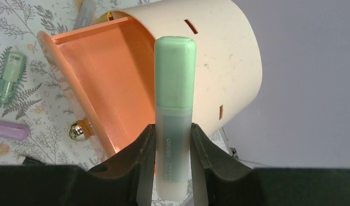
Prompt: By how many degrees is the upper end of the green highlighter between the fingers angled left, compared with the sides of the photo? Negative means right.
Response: -3

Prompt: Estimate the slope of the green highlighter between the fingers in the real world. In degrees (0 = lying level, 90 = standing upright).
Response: 18°

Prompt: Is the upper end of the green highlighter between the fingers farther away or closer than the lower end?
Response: closer

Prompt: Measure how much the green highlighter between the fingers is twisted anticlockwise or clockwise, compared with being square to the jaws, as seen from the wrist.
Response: clockwise by 4°

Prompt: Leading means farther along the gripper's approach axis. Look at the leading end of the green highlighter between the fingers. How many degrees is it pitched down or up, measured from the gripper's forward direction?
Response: up by 59°

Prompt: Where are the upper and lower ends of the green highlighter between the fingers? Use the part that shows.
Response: (178,37) and (169,200)

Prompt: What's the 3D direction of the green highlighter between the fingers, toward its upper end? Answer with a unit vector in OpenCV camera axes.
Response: [0.05, -0.94, -0.34]

